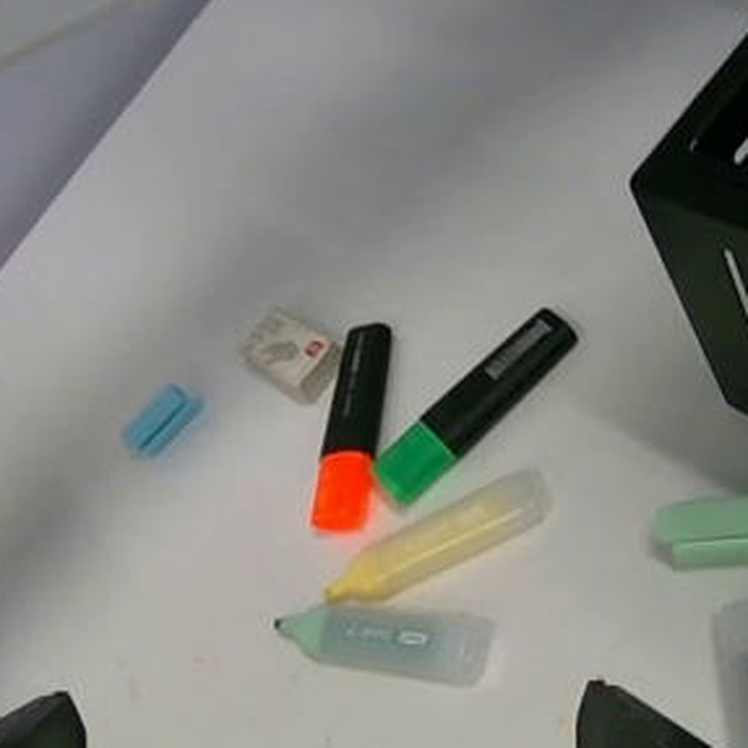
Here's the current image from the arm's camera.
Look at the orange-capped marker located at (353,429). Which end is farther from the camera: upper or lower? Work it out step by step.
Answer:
Ends: upper (372,322); lower (335,533)
Axis, lower to upper (right, down, forward): x=0.15, y=-0.85, z=0.51
Result: upper
